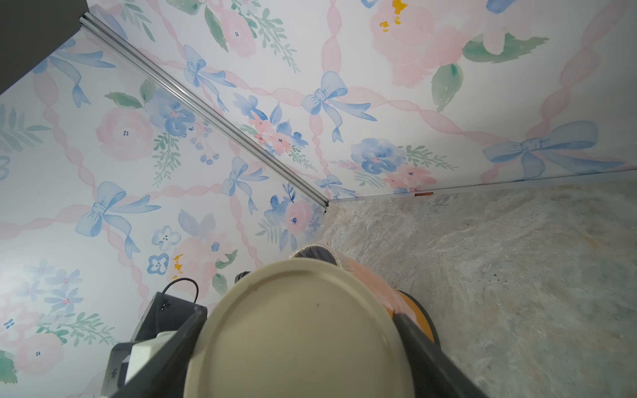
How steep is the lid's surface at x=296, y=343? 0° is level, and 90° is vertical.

50 degrees.

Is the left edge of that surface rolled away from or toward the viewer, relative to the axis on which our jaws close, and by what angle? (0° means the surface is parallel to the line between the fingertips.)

3 degrees away.

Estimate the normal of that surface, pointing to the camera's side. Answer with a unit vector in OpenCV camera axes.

(0.00, -0.44, -0.90)

